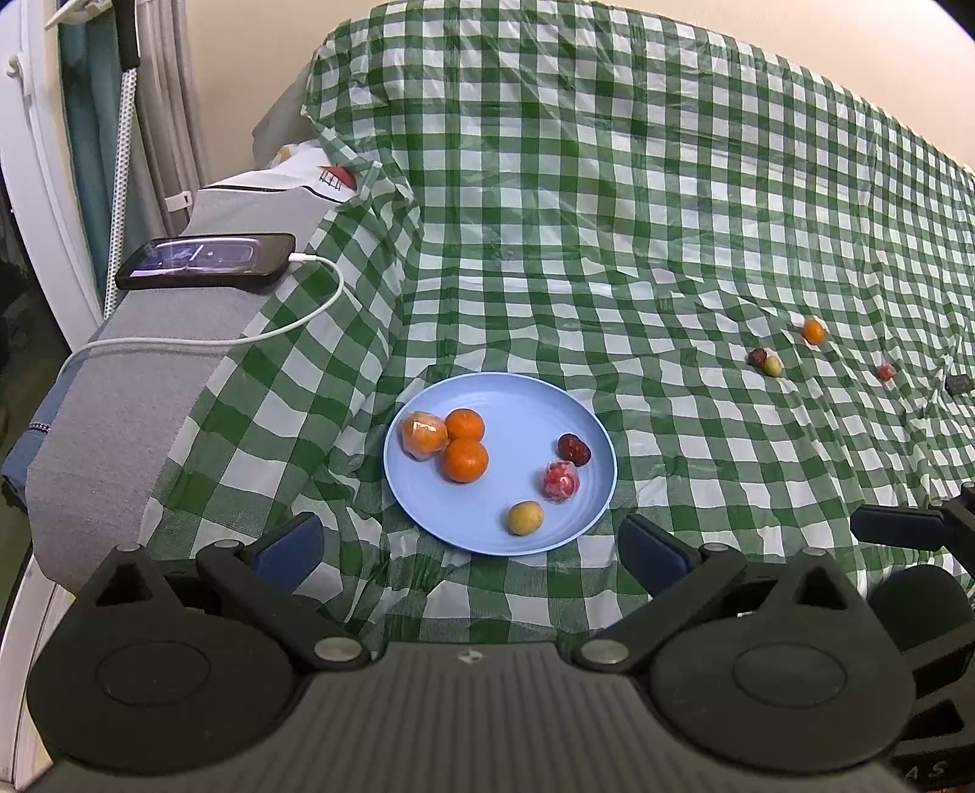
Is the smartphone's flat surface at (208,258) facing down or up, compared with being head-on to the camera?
up
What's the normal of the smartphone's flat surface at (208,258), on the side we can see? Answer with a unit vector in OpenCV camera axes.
(0.19, -0.69, -0.70)
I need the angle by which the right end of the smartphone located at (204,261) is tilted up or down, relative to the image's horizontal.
2° up
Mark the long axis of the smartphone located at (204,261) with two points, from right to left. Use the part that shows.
(294,261) and (115,267)
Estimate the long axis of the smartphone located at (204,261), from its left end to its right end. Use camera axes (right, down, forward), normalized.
(0.97, 0.05, 0.23)
